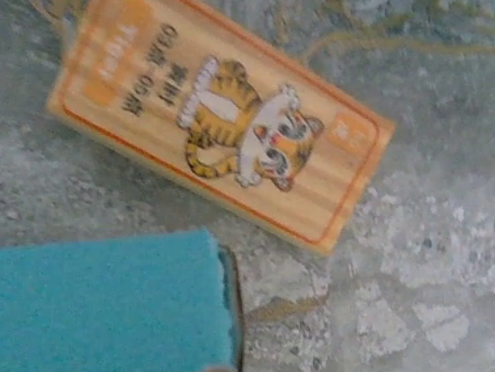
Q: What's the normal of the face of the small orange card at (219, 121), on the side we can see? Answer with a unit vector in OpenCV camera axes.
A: [0.23, 0.04, -0.97]
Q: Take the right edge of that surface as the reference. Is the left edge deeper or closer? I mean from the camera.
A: closer
